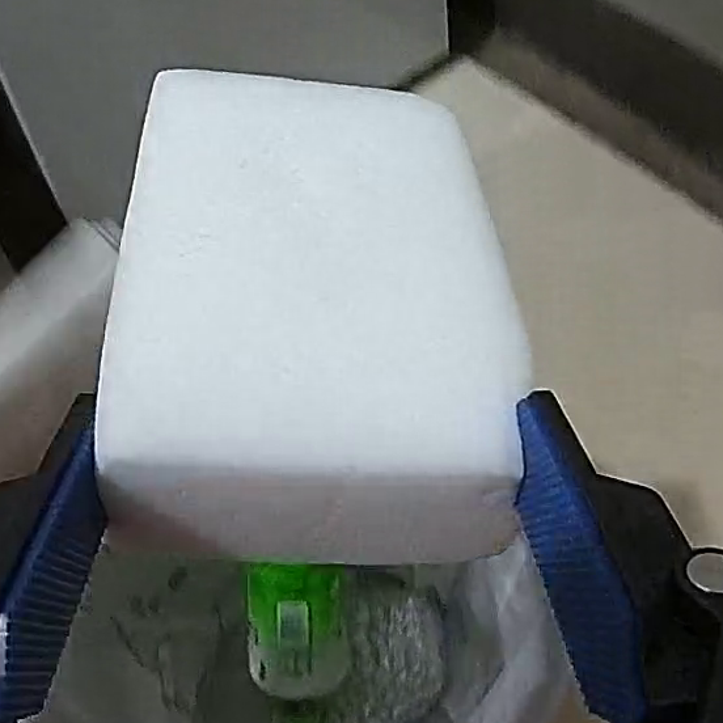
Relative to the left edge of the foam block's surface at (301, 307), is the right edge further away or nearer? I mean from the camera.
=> further away
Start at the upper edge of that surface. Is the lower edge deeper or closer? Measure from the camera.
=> closer
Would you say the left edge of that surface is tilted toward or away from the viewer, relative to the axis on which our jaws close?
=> toward the viewer
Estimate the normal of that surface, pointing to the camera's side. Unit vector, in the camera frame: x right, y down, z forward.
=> [0.19, -0.61, -0.77]
